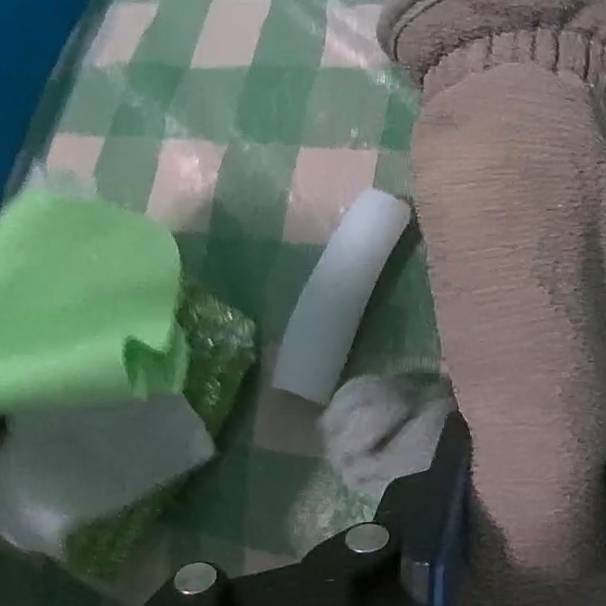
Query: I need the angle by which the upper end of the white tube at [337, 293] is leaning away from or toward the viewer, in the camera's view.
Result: away by 2 degrees
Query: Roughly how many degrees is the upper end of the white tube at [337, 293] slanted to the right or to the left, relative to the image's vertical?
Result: right by 25 degrees
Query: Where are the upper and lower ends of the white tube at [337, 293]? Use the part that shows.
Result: [386, 192] and [293, 396]
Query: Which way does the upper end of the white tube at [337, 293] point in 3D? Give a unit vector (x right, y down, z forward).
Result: x=0.42, y=-0.91, z=0.00
